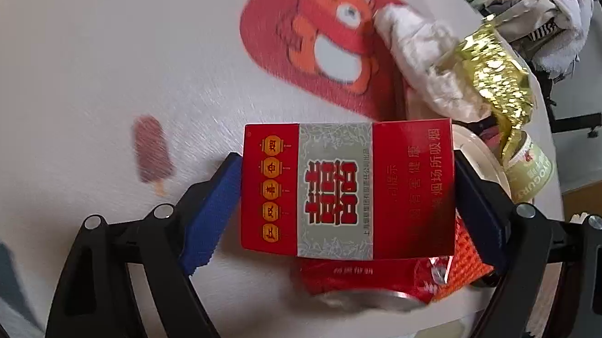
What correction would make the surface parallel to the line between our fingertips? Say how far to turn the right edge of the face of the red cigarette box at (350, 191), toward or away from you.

turn it away from me by 7°

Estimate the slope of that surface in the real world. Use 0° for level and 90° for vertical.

42°

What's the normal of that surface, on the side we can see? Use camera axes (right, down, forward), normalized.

(-0.26, -0.05, -0.97)

